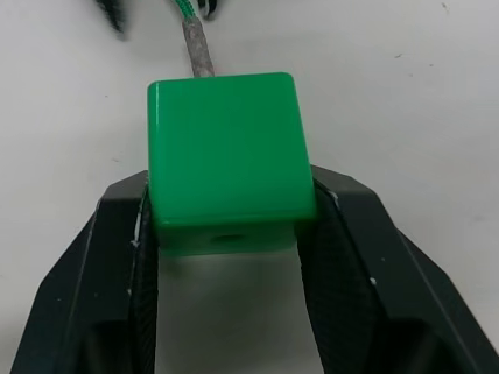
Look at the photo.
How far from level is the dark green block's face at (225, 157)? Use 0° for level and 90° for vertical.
3 degrees
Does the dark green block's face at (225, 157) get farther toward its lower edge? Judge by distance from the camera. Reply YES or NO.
NO
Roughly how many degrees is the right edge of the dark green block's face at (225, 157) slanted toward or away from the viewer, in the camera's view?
2 degrees away
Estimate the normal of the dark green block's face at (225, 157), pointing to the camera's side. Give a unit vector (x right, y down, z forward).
[0.08, -0.34, -0.94]
